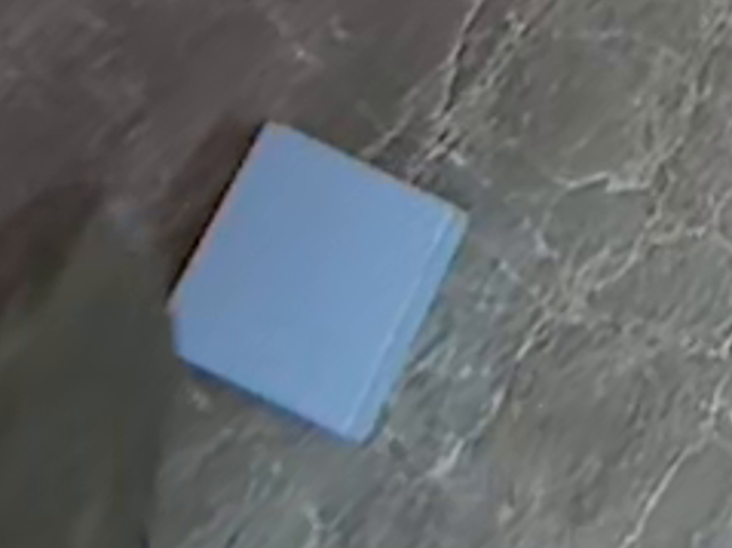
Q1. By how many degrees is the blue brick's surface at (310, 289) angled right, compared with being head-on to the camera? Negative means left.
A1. -11

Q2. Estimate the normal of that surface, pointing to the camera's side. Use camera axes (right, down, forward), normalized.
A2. x=-0.17, y=-0.07, z=-0.98

